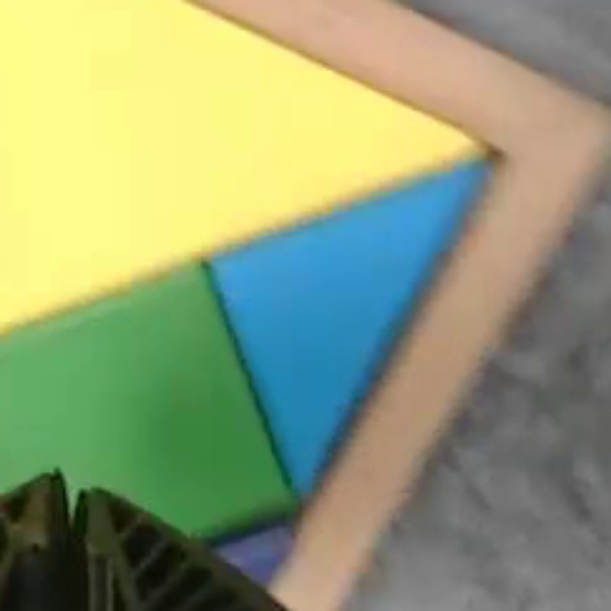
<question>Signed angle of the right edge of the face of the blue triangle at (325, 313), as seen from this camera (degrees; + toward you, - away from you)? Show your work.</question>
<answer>Normal (right, down, forward): [0.16, 0.28, -0.95]
Result: -11</answer>
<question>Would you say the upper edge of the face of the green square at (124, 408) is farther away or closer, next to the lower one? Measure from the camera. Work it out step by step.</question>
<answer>Normal (right, down, forward): [0.19, 0.27, -0.94]
Result: Closer</answer>
